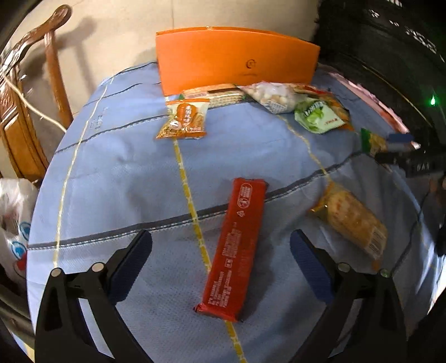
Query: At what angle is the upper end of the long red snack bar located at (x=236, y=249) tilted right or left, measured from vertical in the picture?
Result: 13° right
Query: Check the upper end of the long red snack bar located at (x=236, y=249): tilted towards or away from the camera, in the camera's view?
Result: Away from the camera
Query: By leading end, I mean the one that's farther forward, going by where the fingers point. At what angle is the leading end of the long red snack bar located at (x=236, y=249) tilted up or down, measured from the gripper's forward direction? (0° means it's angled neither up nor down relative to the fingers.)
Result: 38° up
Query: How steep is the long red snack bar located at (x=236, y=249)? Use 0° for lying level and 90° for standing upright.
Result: 0°
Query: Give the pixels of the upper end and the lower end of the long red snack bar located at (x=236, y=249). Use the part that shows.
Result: (x=250, y=177) and (x=218, y=319)
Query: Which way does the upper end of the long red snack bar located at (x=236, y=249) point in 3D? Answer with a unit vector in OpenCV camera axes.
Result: [0.24, -0.77, 0.59]
